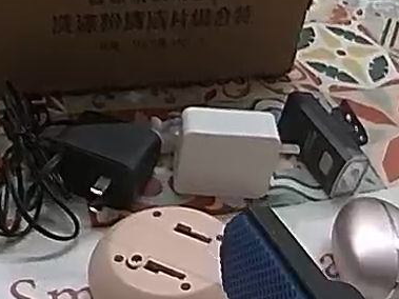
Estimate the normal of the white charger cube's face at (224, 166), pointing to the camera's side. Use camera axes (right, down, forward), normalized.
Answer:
x=0.08, y=0.62, z=-0.78
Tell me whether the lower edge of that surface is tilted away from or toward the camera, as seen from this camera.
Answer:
Away.
